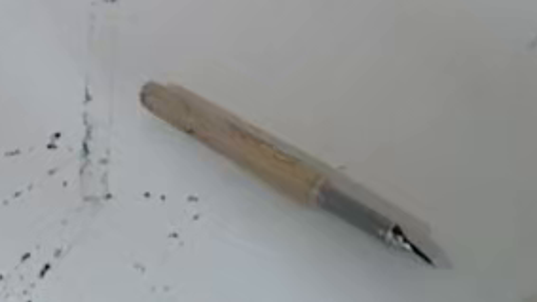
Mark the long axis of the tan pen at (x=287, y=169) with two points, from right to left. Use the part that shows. (x=445, y=257) and (x=142, y=88)
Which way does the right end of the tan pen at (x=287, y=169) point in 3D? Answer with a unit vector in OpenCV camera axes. [0.74, 0.37, -0.56]
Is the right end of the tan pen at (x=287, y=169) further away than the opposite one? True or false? false
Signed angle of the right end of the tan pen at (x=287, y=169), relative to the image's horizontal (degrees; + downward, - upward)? 29
